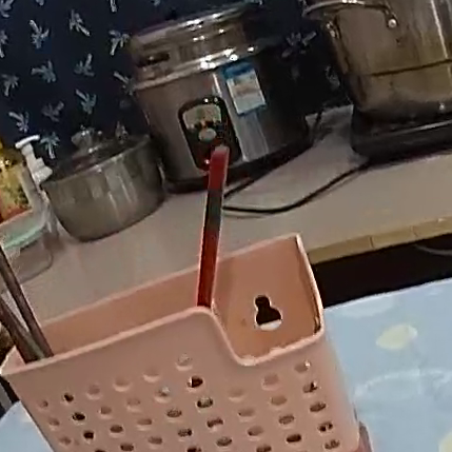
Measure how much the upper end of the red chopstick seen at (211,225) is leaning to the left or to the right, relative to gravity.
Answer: 26° to the right
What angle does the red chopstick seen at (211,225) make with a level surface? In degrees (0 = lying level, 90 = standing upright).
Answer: 63°
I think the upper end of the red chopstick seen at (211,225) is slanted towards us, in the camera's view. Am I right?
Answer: Yes
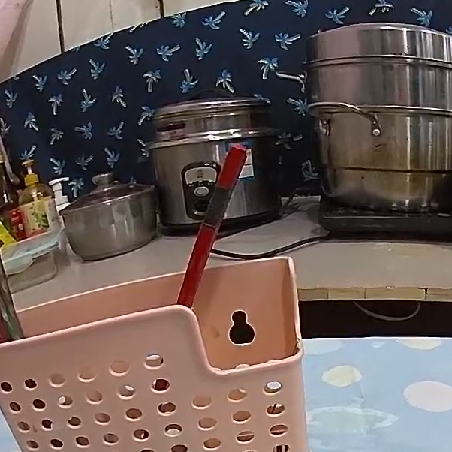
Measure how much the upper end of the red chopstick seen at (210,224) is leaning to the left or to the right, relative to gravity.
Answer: 27° to the right
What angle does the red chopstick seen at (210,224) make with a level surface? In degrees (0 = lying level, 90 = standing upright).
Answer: 63°
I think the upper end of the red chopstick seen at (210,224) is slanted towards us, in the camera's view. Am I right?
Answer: Yes
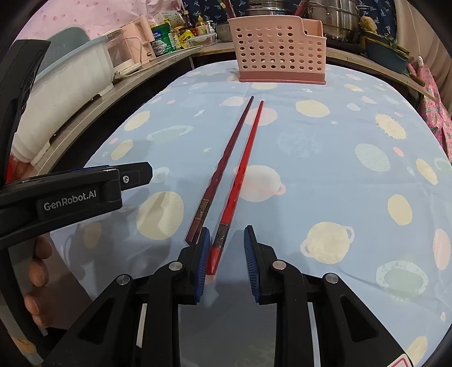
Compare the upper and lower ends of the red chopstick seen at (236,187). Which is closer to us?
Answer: The lower end
